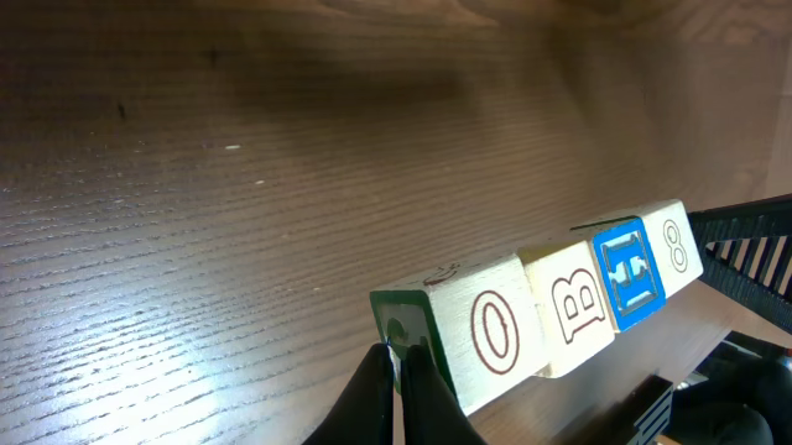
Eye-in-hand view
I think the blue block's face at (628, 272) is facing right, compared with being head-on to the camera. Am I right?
Yes.

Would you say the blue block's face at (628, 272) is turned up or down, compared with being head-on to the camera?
Up.

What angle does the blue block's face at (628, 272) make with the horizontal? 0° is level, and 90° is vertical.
23°.

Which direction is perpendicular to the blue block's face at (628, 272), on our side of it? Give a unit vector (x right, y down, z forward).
(0.49, -0.21, -0.84)

